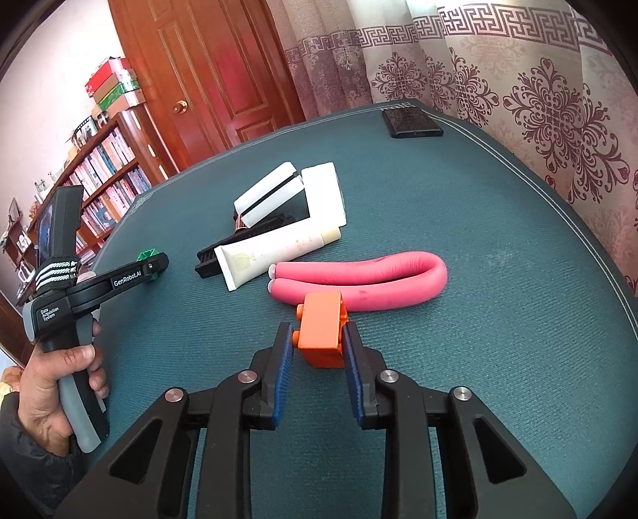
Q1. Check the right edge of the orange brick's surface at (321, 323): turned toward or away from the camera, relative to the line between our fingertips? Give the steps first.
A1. Normal (right, down, forward): [-0.16, -0.64, -0.75]
Line between the fingertips: [1.00, 0.00, 0.02]
Result: toward

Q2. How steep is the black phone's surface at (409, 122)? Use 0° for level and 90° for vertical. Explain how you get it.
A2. Normal (right, down, forward): [-0.27, -0.67, -0.69]
Up: [-0.26, -0.66, -0.70]
Result: 1°

